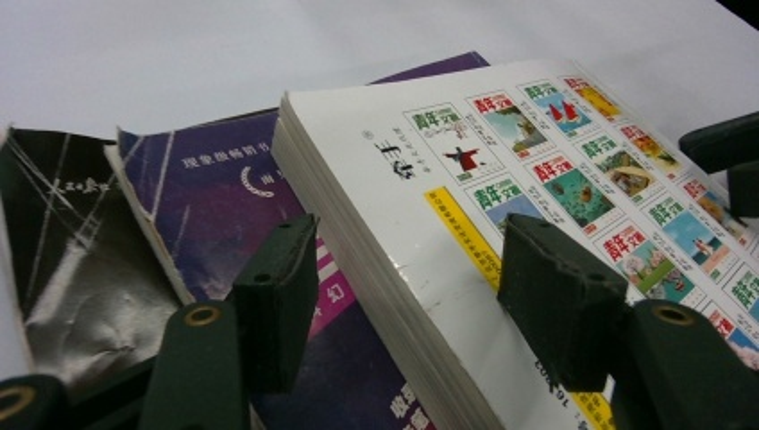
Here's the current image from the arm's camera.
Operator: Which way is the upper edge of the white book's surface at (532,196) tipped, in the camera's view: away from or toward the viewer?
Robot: Away
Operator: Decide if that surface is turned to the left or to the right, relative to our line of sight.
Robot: Right
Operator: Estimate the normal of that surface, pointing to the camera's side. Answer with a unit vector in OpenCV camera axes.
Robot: [0.30, -0.54, -0.79]
